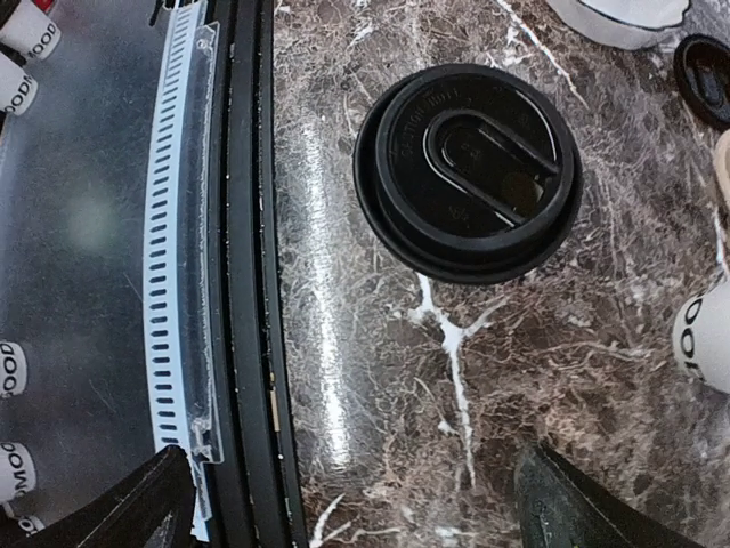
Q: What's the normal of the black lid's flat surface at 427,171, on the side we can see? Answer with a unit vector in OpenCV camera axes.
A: [-0.14, -0.08, -0.99]
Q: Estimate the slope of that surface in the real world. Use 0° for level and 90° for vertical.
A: 5°
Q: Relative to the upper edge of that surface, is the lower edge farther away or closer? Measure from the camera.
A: Closer
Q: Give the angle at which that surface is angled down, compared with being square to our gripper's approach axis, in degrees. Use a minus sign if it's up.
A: -30
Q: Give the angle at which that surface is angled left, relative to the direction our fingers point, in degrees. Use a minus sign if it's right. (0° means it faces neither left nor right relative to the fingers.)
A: 11
